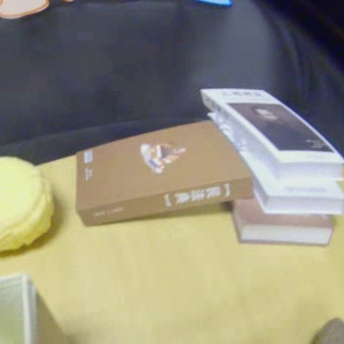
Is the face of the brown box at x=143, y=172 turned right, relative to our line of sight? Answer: No
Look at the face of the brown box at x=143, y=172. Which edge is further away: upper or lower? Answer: The upper edge
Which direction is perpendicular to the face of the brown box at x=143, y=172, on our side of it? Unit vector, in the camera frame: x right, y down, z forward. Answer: (-0.17, -0.76, -0.62)
